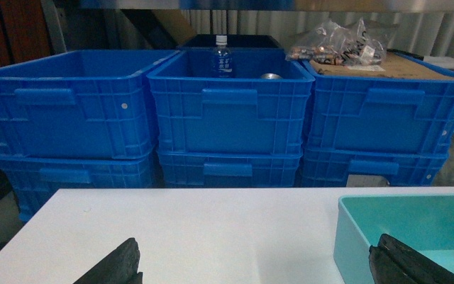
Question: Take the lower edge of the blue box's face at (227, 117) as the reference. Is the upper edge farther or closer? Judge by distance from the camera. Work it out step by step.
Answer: Normal (right, down, forward): (-0.04, 0.44, -0.90)
Result: closer

